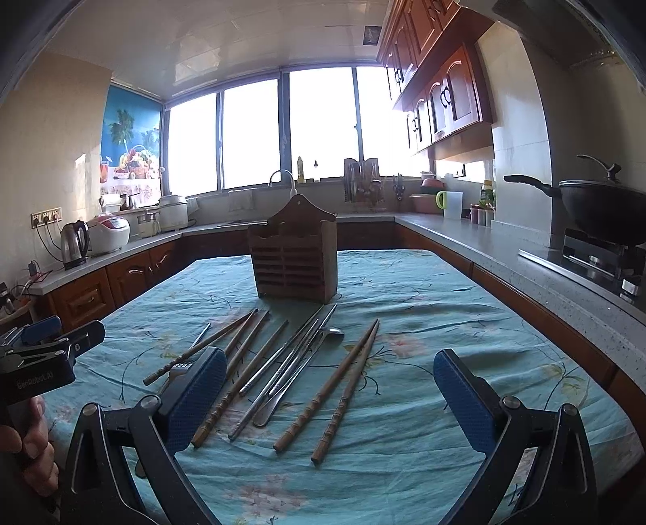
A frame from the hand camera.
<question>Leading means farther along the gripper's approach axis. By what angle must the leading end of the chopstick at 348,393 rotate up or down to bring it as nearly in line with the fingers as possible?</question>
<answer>Turn it down by 3°</answer>
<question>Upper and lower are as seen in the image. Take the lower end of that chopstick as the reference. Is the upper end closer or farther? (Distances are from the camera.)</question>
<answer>Farther</answer>
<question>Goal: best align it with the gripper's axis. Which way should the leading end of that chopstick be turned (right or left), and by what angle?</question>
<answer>Turn it left by 20°</answer>
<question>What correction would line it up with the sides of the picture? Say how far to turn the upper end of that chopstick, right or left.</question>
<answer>Turn it left by 24°</answer>
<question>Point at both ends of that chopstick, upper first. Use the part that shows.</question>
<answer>378,320 and 314,463</answer>
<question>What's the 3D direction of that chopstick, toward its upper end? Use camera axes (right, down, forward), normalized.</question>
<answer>x=0.36, y=-0.24, z=0.90</answer>
